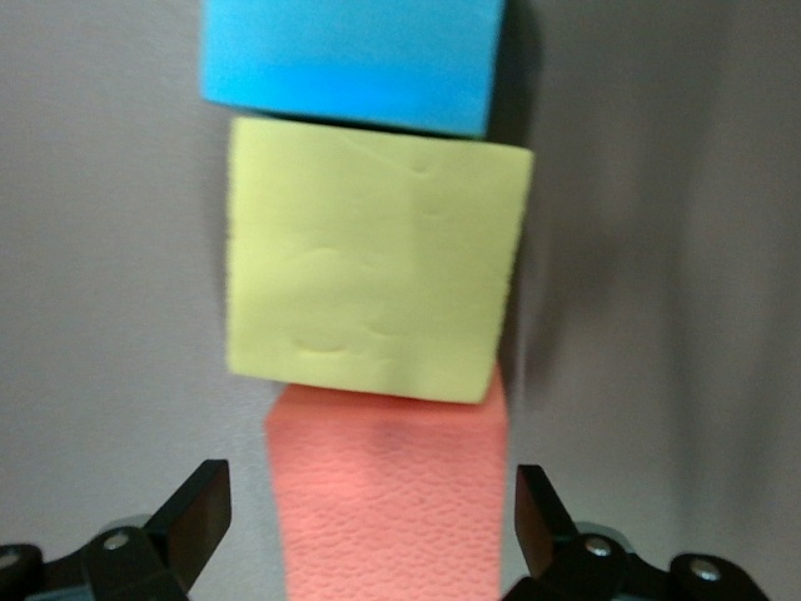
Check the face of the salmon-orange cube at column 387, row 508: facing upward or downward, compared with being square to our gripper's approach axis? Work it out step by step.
Normal (right, down, forward): [-0.05, 0.25, -0.97]
Fingers: [0.01, -0.08, 1.00]
Result: Down.
